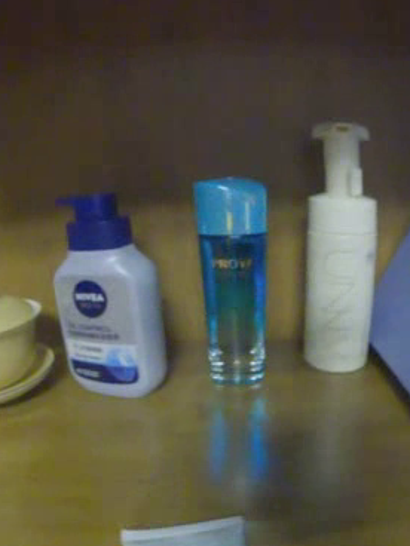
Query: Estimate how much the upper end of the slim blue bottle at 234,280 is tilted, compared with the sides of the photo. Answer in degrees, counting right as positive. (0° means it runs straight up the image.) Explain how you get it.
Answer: Ends: upper 227,178; lower 240,383
Result: -4
